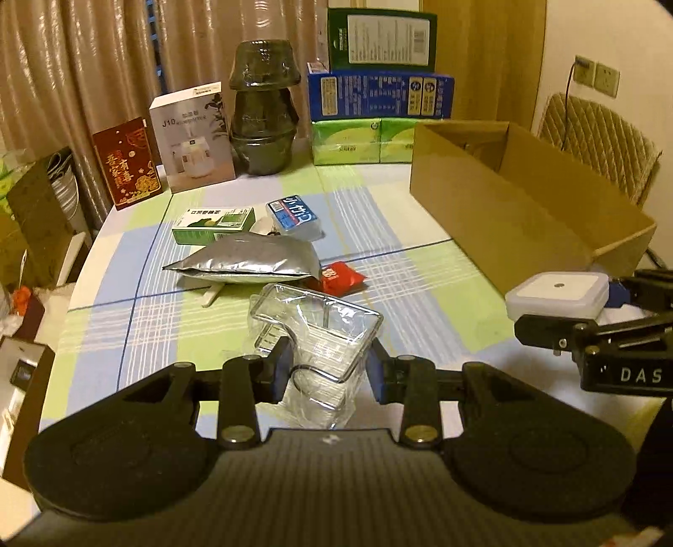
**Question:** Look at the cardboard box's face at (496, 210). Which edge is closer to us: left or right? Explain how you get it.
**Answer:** Normal (right, down, forward): [-0.95, 0.25, -0.17]
Result: right

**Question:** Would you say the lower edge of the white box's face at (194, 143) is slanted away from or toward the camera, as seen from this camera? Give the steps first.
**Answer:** Normal (right, down, forward): [0.31, 0.66, -0.69]
Result: away

